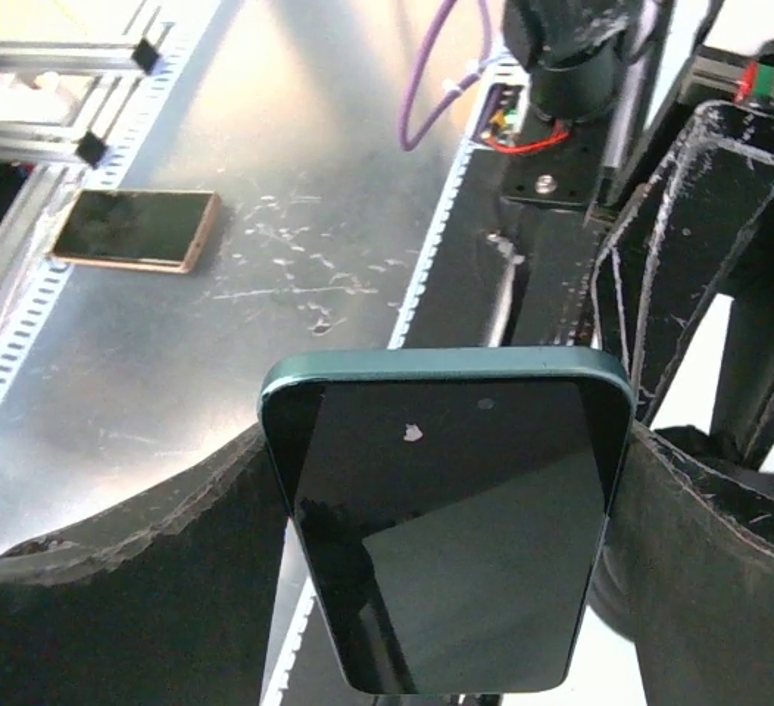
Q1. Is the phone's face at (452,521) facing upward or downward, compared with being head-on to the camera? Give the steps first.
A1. Normal (right, down, forward): x=-0.08, y=0.60, z=-0.80
Result: down

